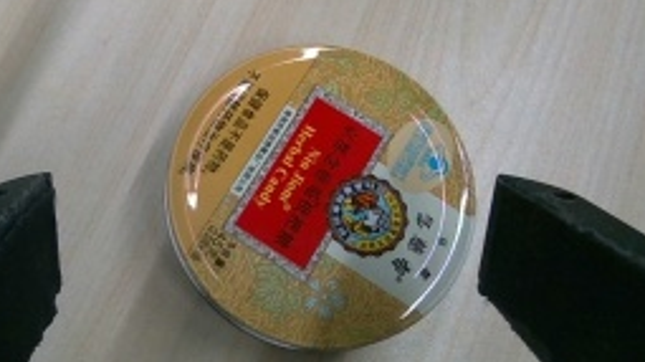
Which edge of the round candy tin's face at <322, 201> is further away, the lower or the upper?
The upper edge.
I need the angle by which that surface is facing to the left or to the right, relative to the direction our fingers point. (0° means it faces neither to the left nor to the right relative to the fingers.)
3° to the right.
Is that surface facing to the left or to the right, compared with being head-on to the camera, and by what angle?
13° to the right.
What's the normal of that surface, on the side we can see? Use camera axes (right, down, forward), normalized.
(0.22, -0.24, -0.95)
